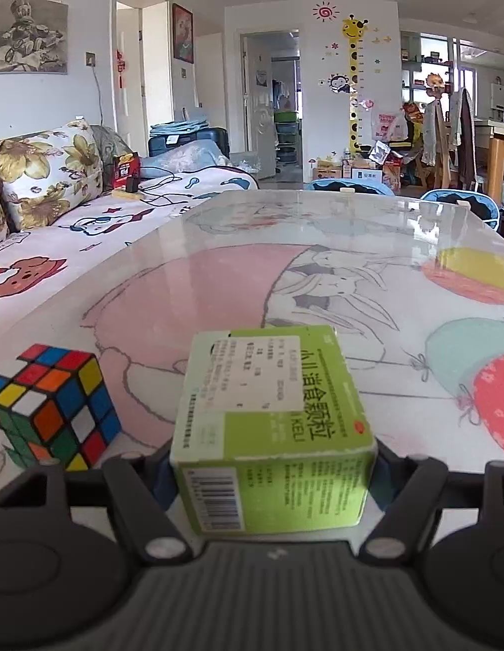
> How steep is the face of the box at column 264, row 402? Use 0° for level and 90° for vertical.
3 degrees
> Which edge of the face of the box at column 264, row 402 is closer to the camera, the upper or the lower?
lower
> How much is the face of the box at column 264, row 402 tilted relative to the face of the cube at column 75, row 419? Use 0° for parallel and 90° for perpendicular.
89 degrees
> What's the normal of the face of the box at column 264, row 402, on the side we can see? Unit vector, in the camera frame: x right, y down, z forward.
(-0.04, -0.85, -0.52)
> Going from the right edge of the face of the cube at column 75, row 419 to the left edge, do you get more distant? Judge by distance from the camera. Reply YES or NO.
NO
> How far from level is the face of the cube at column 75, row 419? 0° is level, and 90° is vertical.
89 degrees
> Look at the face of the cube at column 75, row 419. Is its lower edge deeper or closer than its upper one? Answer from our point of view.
deeper
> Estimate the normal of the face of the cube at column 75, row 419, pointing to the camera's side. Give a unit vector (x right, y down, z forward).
(0.94, 0.12, -0.31)
